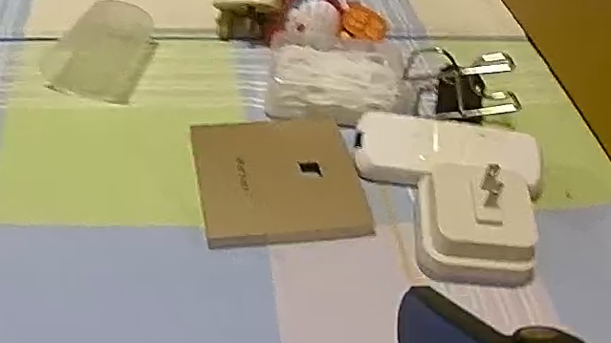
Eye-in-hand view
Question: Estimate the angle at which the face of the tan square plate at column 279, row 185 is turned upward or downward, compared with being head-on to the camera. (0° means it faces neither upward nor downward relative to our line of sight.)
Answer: up by 43 degrees

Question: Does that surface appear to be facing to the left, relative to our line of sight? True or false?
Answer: false

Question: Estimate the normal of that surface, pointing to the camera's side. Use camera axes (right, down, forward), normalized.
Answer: [0.13, -0.70, -0.71]

